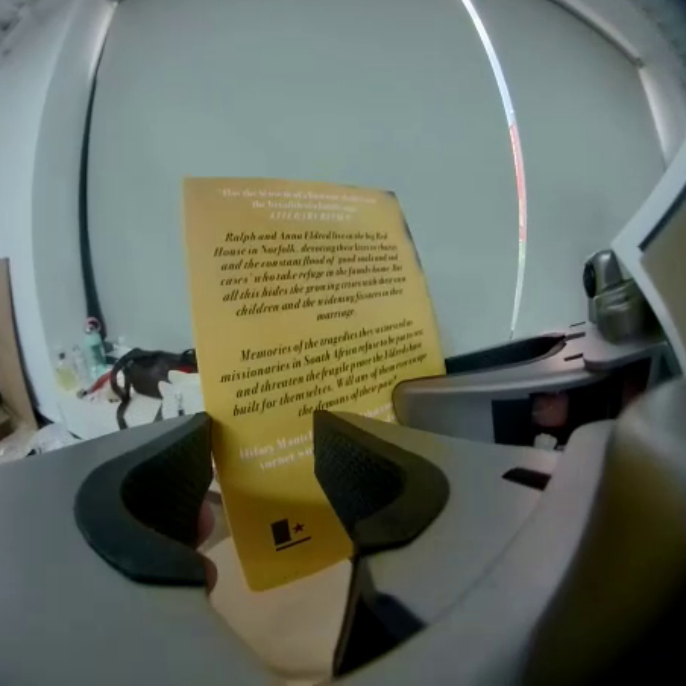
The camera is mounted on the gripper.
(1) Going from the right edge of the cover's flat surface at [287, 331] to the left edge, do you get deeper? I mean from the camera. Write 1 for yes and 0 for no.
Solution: 0
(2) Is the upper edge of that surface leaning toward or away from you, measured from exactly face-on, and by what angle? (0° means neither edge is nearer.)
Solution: 7° away from me
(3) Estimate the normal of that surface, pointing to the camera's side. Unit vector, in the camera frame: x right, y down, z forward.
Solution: [0.56, -0.07, -0.83]
